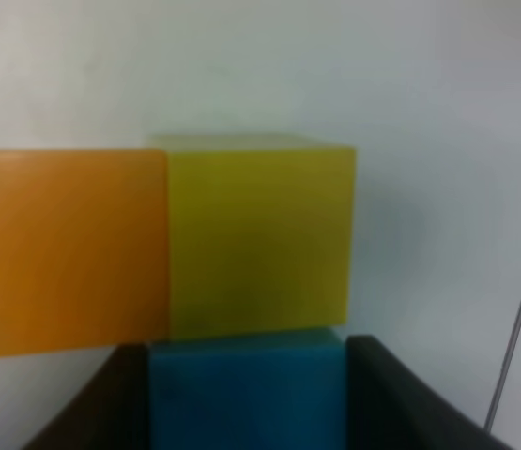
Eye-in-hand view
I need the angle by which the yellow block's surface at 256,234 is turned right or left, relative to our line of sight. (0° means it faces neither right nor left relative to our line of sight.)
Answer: 18° right
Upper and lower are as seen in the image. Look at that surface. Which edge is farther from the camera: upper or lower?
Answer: lower
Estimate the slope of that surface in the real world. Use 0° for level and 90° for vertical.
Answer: 2°
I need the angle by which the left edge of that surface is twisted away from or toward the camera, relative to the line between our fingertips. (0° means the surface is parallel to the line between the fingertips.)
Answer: 12° toward
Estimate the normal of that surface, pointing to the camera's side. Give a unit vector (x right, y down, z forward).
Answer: [0.31, 0.18, -0.93]
